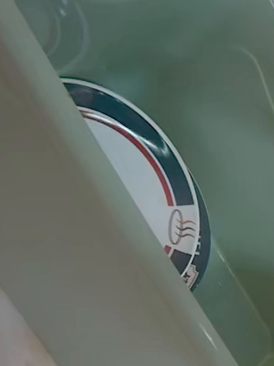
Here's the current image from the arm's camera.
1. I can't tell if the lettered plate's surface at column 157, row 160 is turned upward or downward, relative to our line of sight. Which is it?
Upward
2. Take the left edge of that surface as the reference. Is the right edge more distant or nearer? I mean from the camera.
More distant
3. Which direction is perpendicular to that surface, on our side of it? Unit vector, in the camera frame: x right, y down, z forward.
[0.48, -0.29, -0.83]
